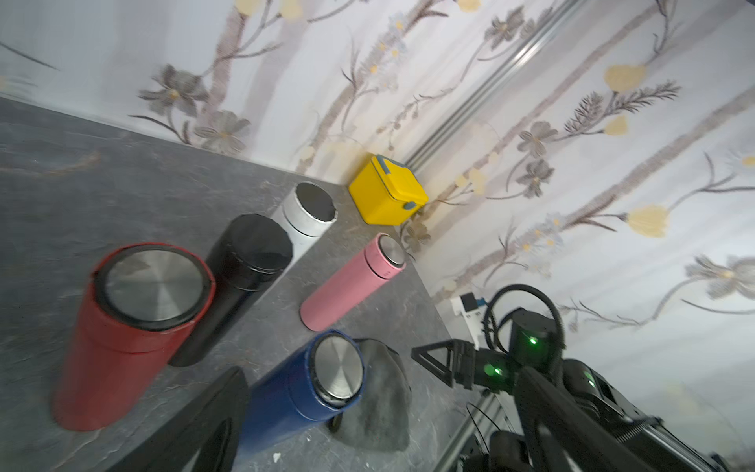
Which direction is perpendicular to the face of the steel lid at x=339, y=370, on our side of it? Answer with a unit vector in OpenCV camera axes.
[0.63, -0.57, -0.53]

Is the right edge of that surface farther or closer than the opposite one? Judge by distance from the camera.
farther

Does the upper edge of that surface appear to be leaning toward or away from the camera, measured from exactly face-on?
away from the camera

